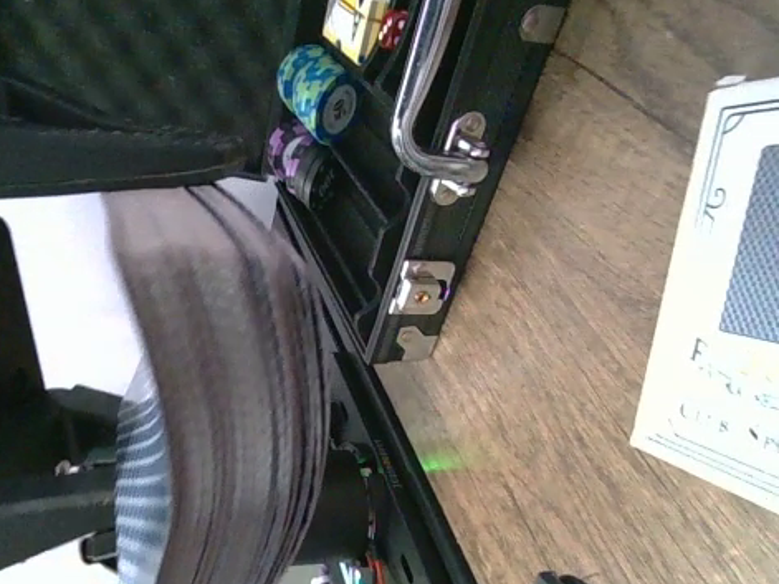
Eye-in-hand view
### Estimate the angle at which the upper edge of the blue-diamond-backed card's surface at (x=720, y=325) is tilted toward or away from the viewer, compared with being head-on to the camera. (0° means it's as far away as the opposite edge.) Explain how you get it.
Normal (right, down, forward): [-0.90, -0.03, -0.43]
Result: away from the viewer by 2 deg

